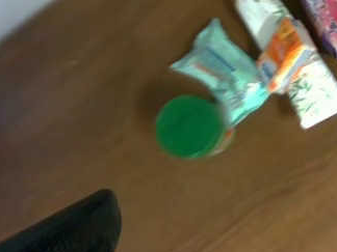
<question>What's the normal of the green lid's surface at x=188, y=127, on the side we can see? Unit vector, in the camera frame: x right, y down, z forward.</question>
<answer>[-0.43, -0.05, -0.90]</answer>
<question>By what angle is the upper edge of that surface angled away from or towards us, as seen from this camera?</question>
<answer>2° away from us</answer>
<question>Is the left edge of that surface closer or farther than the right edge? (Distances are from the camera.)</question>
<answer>farther</answer>
